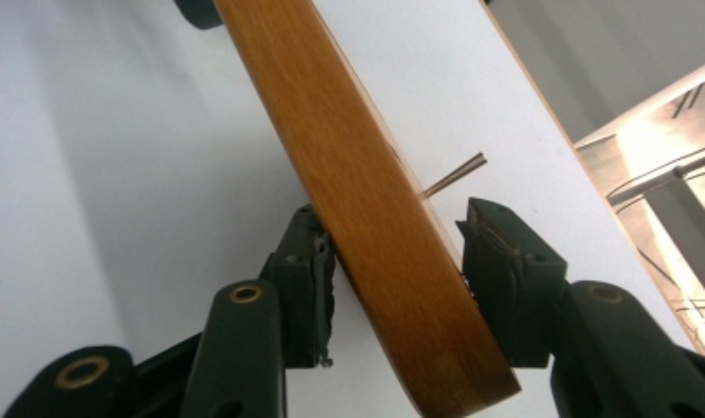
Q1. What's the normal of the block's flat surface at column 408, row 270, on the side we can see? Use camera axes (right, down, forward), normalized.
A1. x=-0.02, y=-0.16, z=-0.99

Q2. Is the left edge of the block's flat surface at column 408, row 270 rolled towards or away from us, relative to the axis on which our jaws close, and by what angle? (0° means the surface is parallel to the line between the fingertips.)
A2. 1 degree towards us

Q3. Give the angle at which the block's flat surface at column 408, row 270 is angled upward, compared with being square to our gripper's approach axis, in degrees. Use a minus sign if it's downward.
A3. 27

